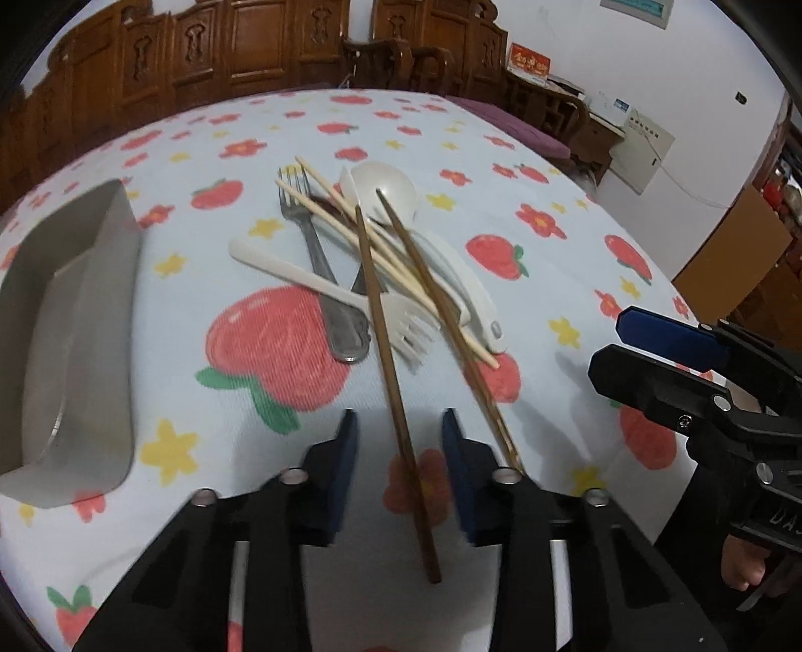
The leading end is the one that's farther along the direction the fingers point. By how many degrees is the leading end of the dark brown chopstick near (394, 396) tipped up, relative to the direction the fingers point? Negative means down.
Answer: 49
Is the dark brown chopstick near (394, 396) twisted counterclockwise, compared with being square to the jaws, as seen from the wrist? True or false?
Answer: True.
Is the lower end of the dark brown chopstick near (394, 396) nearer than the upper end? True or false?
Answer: True.
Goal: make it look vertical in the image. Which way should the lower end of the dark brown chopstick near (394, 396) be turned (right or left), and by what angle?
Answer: Turn it left by 12 degrees.
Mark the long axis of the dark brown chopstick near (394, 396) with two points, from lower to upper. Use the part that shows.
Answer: (436, 583) and (357, 205)
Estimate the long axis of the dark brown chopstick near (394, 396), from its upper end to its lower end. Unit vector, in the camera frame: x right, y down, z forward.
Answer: (0.20, 0.86, -0.47)
